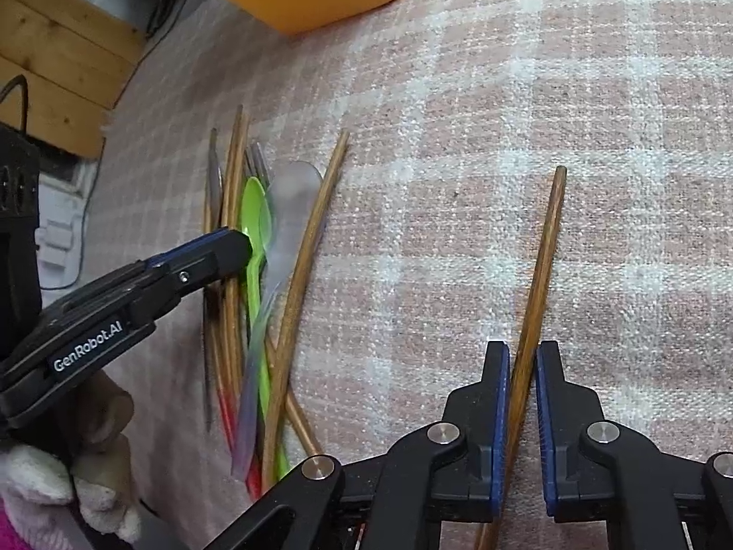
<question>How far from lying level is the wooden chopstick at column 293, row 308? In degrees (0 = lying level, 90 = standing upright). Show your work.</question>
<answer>Ends: upper column 347, row 131; lower column 268, row 490
Axis, lower to upper (right, down, forward): [0.27, -0.96, 0.00]
Up: [-0.62, -0.14, -0.77]
Result: 2°</answer>
